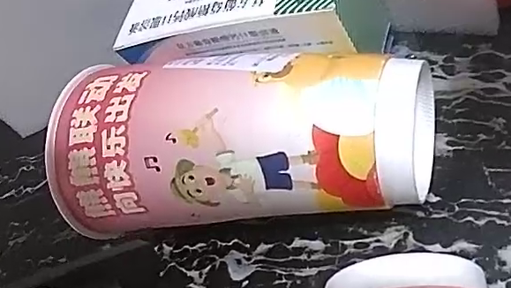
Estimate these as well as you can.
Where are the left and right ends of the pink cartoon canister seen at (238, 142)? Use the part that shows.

(45, 171) and (434, 133)

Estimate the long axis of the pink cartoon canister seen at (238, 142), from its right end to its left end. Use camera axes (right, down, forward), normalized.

(-0.92, 0.06, 0.38)

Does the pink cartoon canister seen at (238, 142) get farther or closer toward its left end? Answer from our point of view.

farther

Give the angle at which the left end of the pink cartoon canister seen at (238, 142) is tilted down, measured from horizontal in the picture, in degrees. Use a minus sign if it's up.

6

